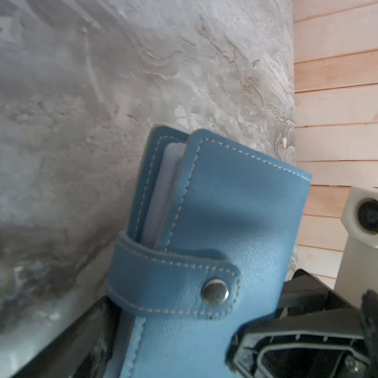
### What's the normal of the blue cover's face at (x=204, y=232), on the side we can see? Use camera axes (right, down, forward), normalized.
x=0.37, y=0.26, z=-0.89

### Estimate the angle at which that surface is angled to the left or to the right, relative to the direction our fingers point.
to the right by 33°

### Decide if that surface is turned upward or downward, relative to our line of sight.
downward

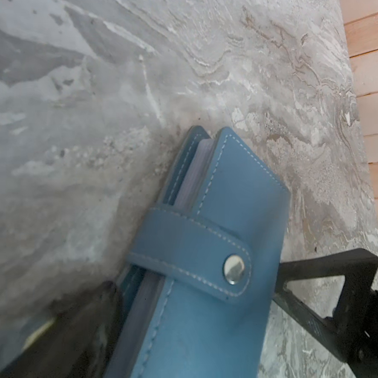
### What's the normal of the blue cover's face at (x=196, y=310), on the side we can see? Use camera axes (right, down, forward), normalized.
x=0.64, y=-0.03, z=-0.77

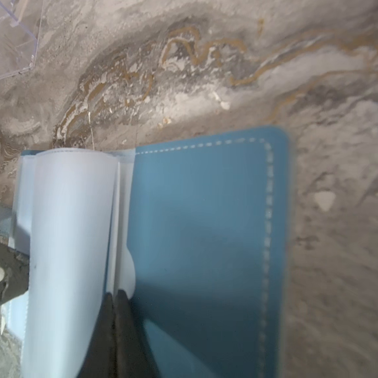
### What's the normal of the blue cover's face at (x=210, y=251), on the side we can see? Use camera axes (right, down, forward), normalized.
x=-0.23, y=-0.08, z=-0.97

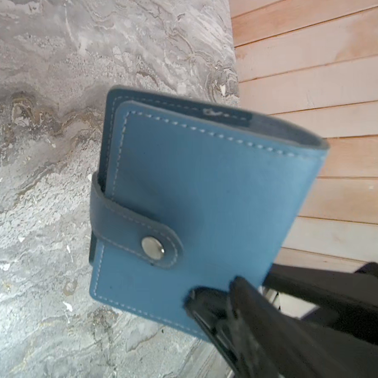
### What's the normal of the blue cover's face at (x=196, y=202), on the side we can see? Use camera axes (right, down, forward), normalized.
x=-0.02, y=0.58, z=-0.81

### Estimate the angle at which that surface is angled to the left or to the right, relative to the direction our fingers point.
to the left by 16°

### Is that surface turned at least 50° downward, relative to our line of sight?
no

